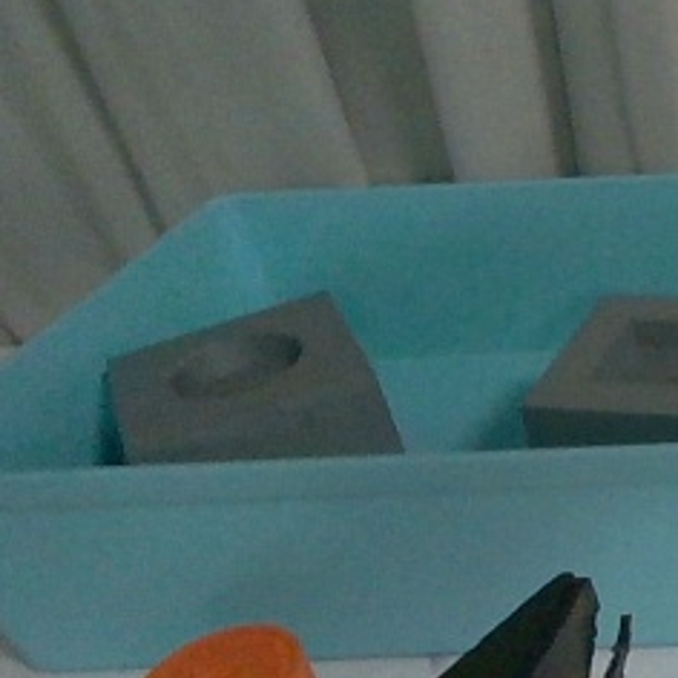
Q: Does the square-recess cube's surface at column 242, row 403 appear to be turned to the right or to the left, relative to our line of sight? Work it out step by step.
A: Normal (right, down, forward): [-0.27, -0.84, -0.47]
Result: left
